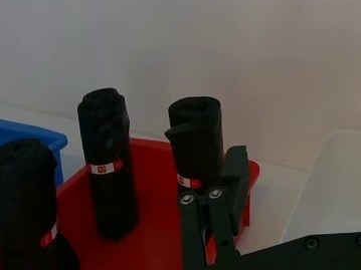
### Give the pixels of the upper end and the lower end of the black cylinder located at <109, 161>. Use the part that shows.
<96, 90> and <122, 237>

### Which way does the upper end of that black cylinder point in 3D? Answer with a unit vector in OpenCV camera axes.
x=-0.10, y=-0.81, z=-0.58

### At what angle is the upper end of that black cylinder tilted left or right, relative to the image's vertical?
Left by 10°.

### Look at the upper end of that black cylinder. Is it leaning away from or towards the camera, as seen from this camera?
Towards the camera.

